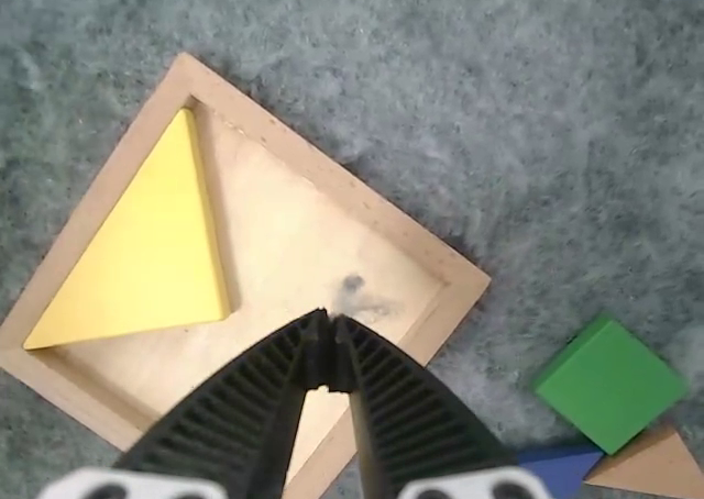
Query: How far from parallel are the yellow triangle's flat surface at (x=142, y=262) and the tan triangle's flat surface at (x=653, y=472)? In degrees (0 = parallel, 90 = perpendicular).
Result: 13°.
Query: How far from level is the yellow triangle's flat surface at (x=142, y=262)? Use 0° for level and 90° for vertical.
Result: 3°.
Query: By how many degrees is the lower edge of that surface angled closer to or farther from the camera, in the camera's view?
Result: Farther from the camera by 8°.
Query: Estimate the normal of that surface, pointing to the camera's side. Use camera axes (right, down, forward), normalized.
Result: (-0.04, 0.10, -0.99)
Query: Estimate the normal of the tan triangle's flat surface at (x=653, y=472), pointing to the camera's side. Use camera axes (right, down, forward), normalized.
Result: (-0.03, 0.32, -0.95)
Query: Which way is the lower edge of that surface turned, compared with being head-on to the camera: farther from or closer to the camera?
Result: Farther from the camera.
